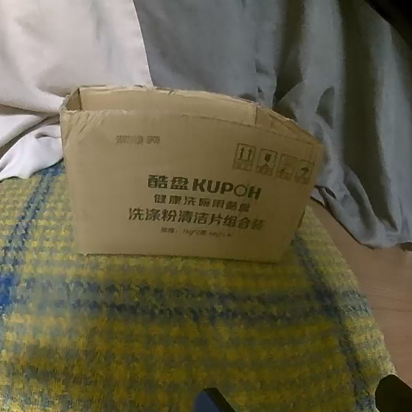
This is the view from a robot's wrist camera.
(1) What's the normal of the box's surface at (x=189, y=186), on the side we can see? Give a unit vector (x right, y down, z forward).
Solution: x=0.21, y=0.55, z=-0.81
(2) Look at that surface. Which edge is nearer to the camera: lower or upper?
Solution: The upper edge.
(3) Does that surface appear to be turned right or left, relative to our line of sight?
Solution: Right.
